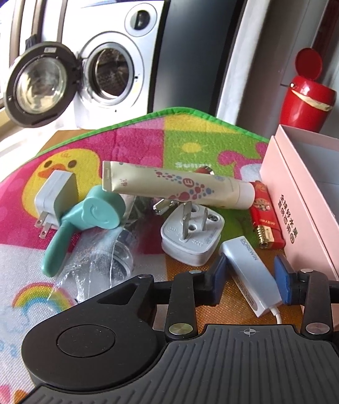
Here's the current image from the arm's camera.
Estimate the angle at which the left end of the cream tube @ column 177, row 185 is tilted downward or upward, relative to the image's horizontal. up by 8 degrees
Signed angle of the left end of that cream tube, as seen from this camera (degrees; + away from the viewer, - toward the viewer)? -23
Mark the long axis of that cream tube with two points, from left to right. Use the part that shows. column 101, row 174 and column 254, row 197
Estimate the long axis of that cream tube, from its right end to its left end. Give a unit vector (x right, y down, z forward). x=-0.94, y=-0.10, z=-0.32
